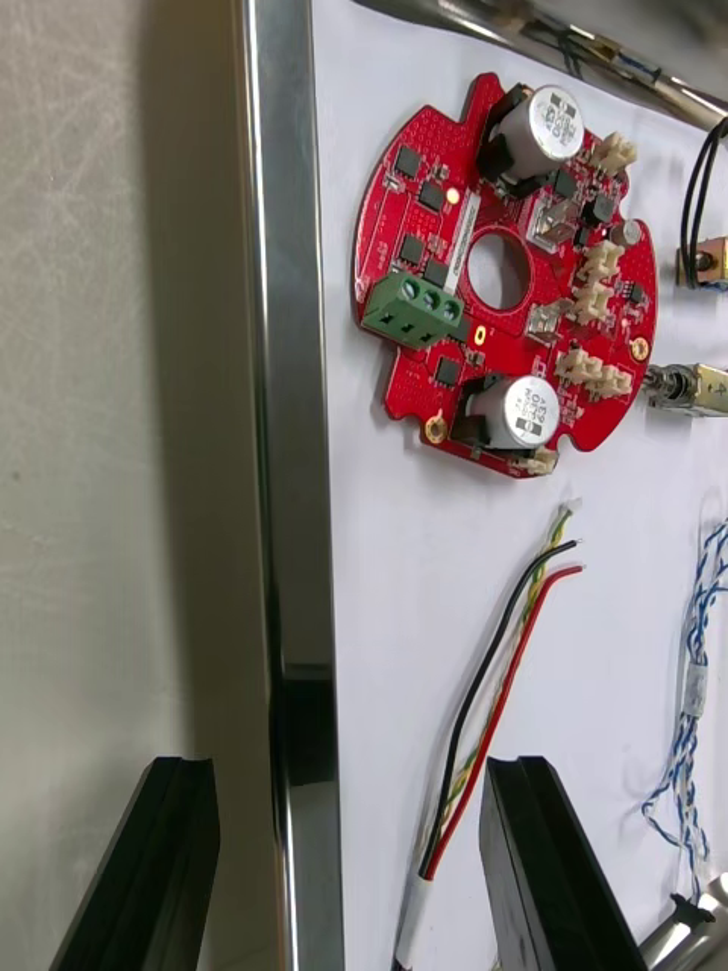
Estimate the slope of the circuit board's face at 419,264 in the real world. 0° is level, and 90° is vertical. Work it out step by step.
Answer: Normal (right, down, forward): x=0.53, y=0.09, z=-0.84
Up: x=0.58, y=0.10, z=-0.81
Result: 3 degrees
